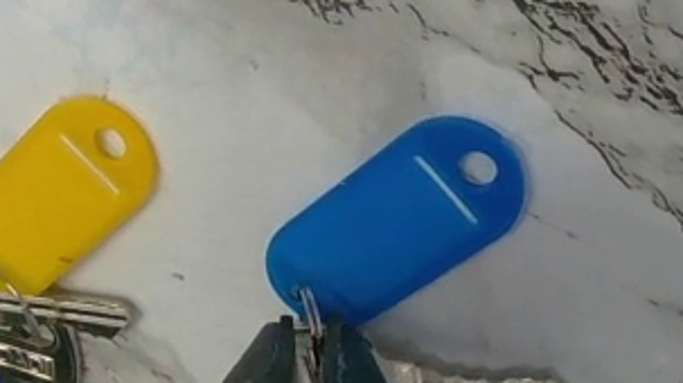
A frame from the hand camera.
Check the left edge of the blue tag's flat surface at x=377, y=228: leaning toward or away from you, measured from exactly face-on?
Away

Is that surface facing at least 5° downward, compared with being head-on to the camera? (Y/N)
Y

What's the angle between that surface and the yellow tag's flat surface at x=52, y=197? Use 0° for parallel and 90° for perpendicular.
7°

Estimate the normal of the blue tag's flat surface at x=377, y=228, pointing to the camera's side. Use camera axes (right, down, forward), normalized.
[-0.32, 0.38, -0.87]

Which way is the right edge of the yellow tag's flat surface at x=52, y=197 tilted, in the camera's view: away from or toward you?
Toward

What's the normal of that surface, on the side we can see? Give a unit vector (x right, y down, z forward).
[-0.20, 0.40, -0.89]

